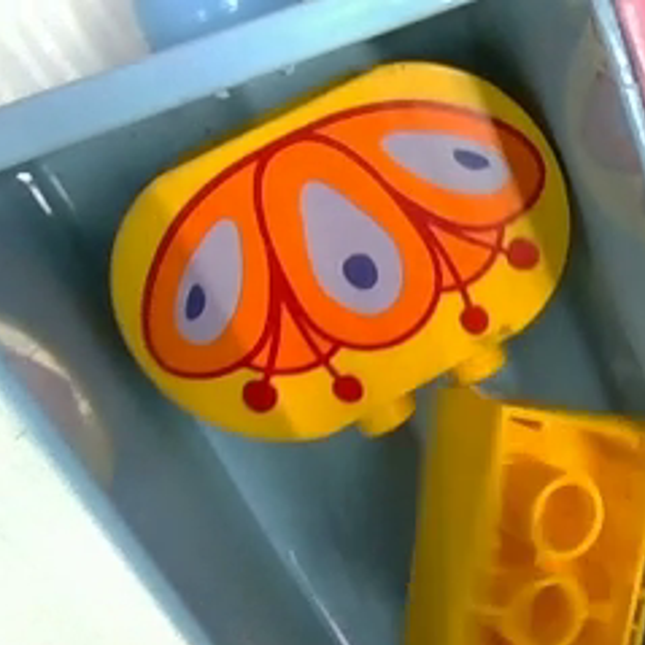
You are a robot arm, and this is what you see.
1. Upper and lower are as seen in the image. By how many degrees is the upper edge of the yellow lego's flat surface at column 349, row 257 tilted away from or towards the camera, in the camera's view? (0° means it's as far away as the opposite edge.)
6° towards the camera.
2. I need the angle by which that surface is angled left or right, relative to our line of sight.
2° right.
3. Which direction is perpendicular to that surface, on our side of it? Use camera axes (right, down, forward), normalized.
(0.02, 0.16, -0.99)
